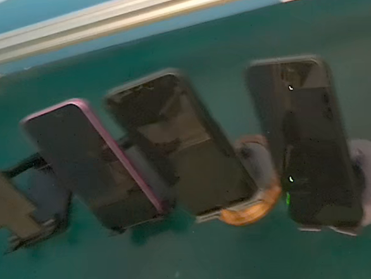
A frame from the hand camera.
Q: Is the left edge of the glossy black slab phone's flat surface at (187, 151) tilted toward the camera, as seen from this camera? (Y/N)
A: N
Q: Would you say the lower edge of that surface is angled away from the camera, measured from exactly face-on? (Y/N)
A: Y
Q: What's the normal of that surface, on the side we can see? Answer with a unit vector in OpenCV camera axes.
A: x=-0.20, y=0.62, z=-0.76
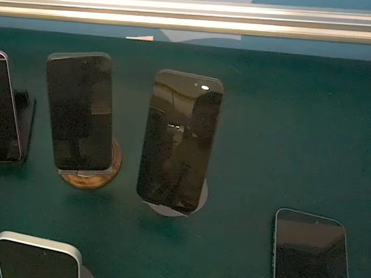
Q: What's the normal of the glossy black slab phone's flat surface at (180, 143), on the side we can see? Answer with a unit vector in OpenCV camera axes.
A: x=-0.12, y=0.35, z=-0.93
